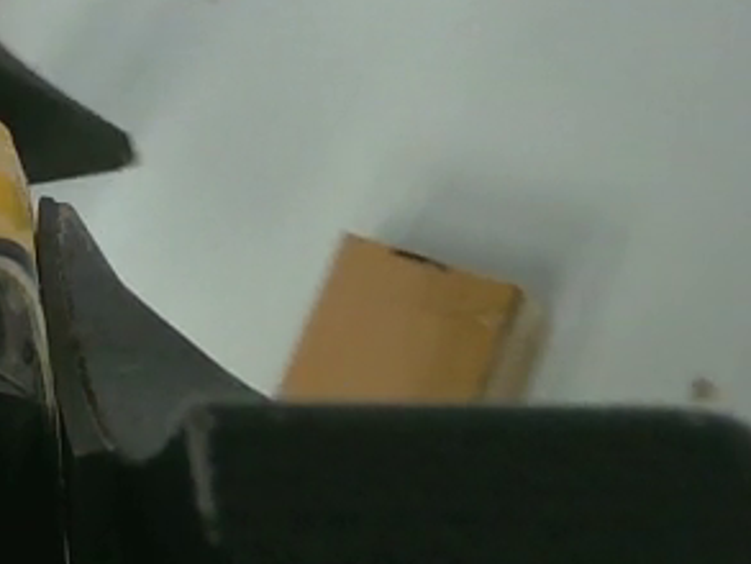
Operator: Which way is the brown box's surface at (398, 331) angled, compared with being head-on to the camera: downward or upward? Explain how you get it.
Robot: Normal (right, down, forward): (-0.40, -0.33, -0.86)
Result: upward
